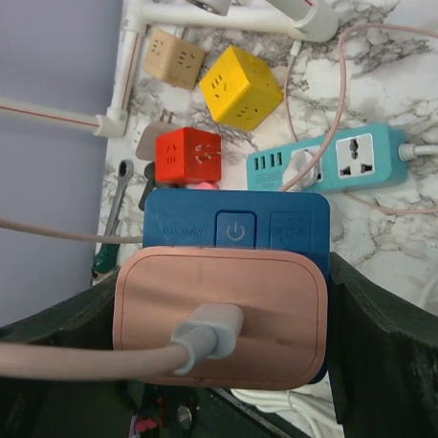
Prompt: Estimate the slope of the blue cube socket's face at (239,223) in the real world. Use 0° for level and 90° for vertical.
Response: 41°

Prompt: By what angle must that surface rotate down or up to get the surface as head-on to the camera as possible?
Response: Turn it 5° down

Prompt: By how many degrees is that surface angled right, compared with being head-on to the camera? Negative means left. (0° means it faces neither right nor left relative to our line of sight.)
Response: -4

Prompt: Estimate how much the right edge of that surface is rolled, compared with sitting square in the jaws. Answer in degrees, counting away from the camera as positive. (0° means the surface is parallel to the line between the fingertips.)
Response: -1

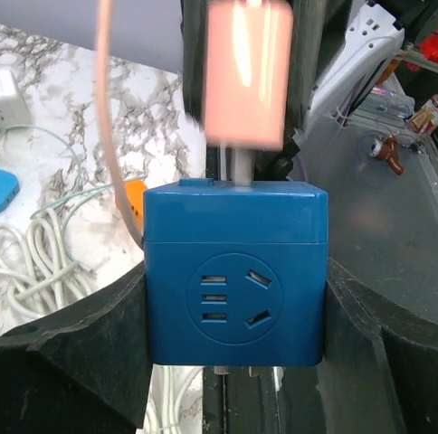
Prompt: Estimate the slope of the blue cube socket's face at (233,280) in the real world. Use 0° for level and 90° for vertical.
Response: 48°

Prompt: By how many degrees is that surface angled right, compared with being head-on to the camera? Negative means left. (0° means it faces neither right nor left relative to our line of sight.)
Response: -4

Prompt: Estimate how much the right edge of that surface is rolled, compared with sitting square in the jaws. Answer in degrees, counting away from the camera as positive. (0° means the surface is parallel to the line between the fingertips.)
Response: 0

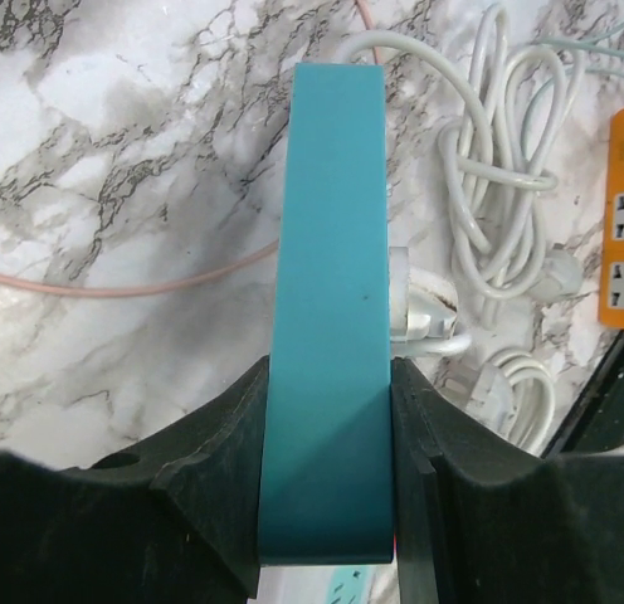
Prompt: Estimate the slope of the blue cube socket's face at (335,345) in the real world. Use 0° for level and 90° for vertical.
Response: 38°

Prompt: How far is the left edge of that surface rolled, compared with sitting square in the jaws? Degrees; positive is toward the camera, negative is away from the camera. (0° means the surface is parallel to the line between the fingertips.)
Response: 0

